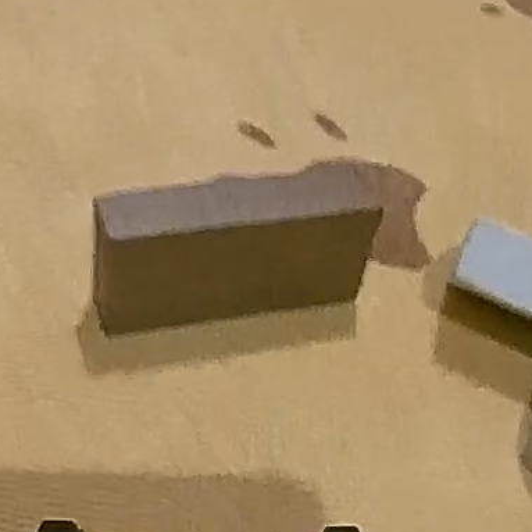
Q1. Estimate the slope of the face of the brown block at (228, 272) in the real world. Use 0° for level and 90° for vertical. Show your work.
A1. Normal (right, down, forward): x=0.37, y=0.62, z=-0.69
Up: x=0.19, y=-0.73, z=-0.66
Result: 86 deg

